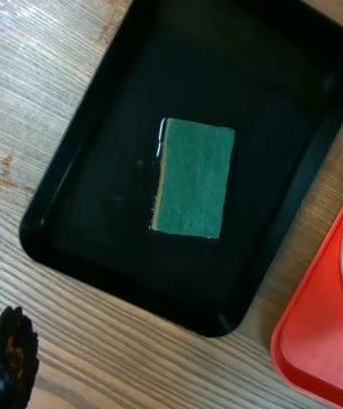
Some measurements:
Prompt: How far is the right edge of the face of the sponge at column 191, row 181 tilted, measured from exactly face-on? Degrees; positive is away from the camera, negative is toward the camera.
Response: 6

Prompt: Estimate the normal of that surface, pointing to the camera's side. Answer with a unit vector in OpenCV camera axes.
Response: (0.05, 0.09, -0.99)

